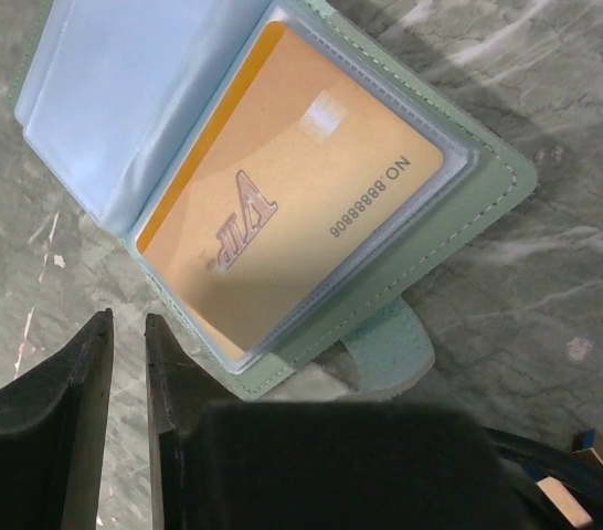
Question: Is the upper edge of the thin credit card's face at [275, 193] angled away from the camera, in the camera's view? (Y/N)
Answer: N

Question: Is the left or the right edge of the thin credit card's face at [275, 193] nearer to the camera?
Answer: right

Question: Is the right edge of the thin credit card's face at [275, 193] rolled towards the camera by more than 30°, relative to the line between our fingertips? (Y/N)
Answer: Y

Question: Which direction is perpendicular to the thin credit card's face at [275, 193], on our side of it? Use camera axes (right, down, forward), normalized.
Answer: [-0.43, 0.26, -0.86]

